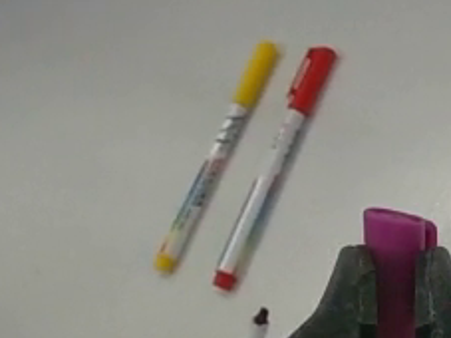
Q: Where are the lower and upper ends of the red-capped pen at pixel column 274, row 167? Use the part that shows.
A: column 222, row 289 and column 325, row 46
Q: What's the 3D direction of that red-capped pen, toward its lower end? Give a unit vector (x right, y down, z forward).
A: [-0.39, 0.89, -0.24]
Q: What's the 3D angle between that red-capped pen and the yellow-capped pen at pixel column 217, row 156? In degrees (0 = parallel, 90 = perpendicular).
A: 1 degree
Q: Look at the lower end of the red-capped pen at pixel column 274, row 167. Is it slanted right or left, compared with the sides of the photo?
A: left
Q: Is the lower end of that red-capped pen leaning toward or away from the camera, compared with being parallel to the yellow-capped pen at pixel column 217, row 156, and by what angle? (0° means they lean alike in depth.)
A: 0 degrees
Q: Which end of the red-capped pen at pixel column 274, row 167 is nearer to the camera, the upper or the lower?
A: lower
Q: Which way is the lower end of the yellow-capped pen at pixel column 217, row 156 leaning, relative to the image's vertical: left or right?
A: left
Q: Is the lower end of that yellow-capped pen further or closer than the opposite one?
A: closer
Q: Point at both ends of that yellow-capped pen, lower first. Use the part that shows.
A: column 161, row 272 and column 272, row 43
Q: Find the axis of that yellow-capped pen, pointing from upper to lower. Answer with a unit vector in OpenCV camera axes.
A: [-0.41, 0.88, -0.25]
